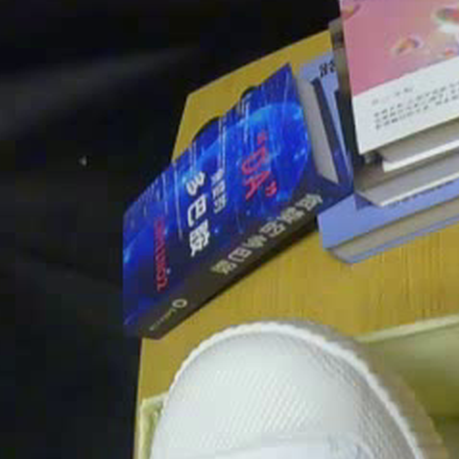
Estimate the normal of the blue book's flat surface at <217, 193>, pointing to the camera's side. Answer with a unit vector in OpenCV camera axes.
x=-0.79, y=-0.32, z=-0.51

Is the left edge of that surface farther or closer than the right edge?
farther

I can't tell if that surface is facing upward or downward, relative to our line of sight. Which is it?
upward

